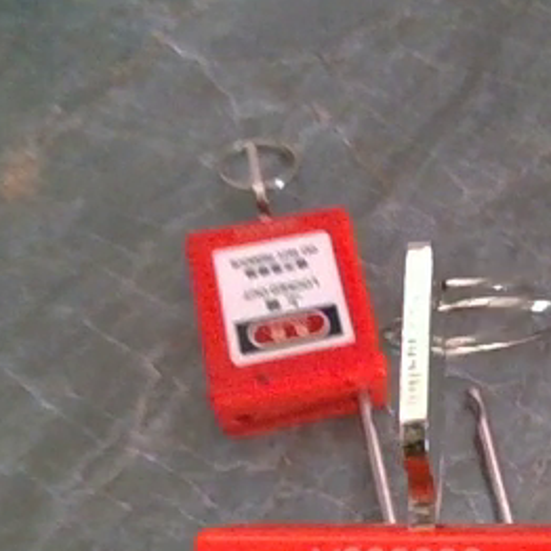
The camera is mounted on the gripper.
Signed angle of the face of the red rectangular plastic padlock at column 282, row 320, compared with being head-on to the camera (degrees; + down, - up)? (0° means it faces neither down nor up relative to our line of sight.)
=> -29
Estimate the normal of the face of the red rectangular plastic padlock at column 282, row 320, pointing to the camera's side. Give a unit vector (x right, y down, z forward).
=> [-0.11, -0.53, -0.84]
